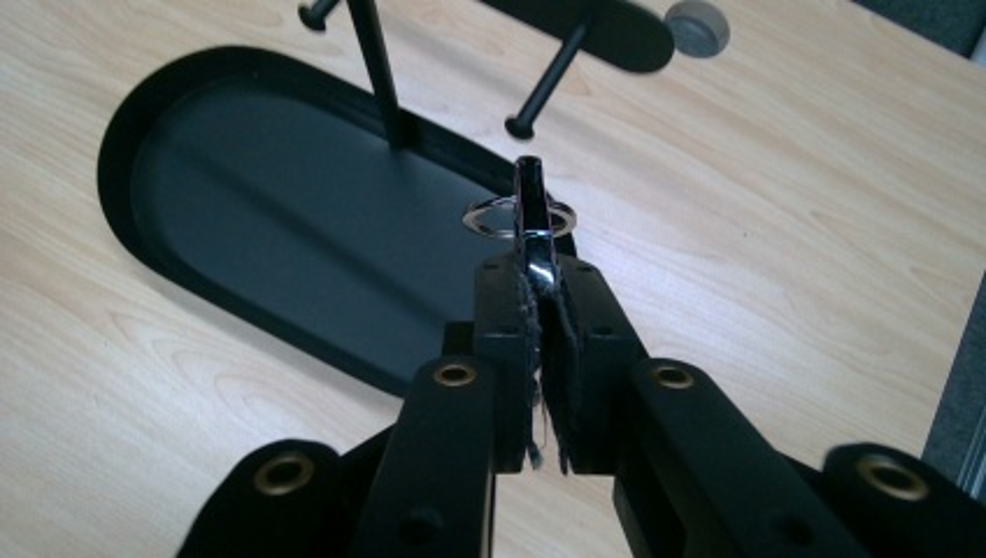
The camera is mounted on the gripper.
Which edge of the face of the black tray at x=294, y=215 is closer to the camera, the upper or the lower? The lower edge.
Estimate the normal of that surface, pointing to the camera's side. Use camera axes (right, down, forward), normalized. x=0.03, y=-0.19, z=-0.98
